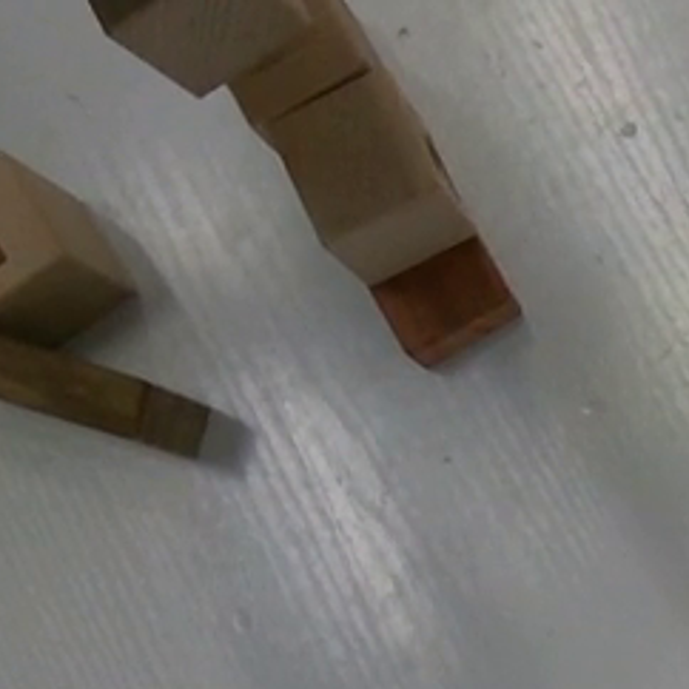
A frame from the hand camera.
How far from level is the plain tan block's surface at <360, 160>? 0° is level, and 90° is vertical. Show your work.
Normal (right, down, forward): x=-0.36, y=-0.23, z=-0.90
Up: x=-0.36, y=-0.25, z=-0.90
Result: 1 degree

